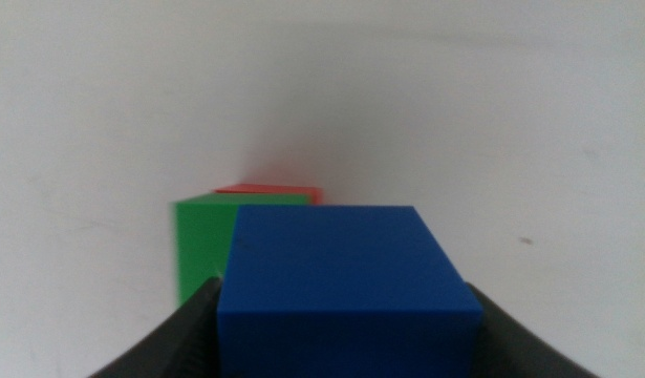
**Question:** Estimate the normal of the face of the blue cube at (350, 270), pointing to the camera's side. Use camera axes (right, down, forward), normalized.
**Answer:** [0.10, -0.96, -0.28]

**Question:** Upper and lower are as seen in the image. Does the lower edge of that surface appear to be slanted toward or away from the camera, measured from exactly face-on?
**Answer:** toward the camera

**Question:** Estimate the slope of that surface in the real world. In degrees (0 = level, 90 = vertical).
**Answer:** 76°

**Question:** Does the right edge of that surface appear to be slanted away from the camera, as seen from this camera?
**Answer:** yep

